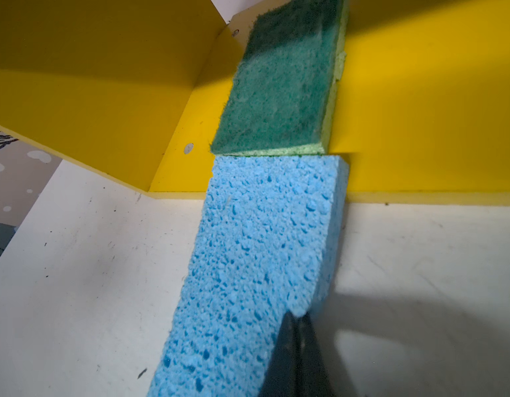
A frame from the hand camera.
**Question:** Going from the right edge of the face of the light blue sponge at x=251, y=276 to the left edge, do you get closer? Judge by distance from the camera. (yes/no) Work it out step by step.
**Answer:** Normal (right, down, forward): x=-0.59, y=-0.27, z=-0.76
Result: No.

